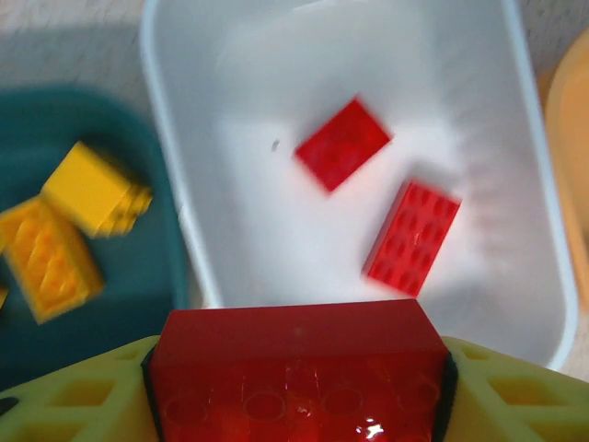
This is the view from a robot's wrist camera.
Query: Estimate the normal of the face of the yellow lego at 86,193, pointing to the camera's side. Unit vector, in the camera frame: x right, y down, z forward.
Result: x=-0.03, y=0.06, z=-1.00
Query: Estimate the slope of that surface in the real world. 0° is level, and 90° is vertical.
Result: 2°
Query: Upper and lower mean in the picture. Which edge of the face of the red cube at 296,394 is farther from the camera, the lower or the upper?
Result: the lower edge
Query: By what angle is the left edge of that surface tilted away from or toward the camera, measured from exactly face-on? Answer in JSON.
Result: {"direction": "toward", "degrees": 3}
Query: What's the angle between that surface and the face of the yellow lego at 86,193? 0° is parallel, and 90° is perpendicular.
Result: 9°
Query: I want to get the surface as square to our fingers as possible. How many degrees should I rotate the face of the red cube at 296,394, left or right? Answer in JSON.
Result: {"turn": "left", "degrees": 3}
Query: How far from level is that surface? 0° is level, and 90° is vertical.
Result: 10°
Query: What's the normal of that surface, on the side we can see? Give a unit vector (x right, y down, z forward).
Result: x=0.04, y=0.20, z=-0.98
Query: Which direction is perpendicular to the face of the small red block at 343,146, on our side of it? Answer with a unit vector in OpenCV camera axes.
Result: x=-0.04, y=0.08, z=-1.00
